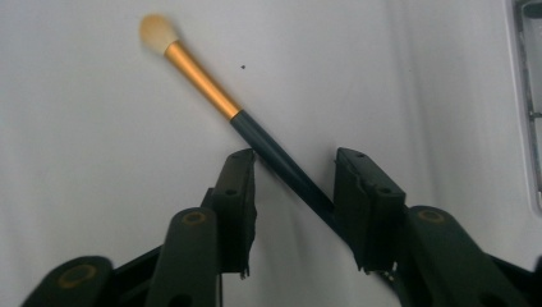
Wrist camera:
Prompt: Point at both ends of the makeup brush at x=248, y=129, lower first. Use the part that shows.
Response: x=342, y=228 and x=143, y=18

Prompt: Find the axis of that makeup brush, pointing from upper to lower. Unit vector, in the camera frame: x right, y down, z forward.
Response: [0.68, 0.72, 0.13]

